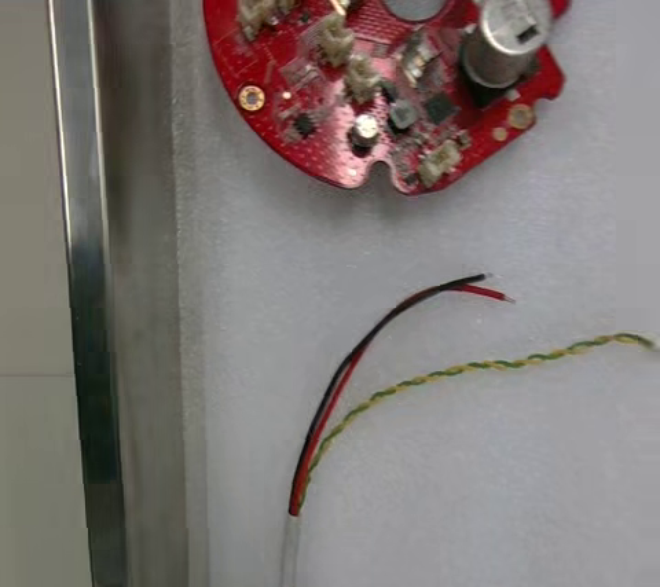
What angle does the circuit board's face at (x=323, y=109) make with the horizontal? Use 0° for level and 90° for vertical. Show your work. Normal (right, down, forward): (0.06, -0.14, -0.99)
Up: (-0.08, -0.09, -0.99)
Result: 8°
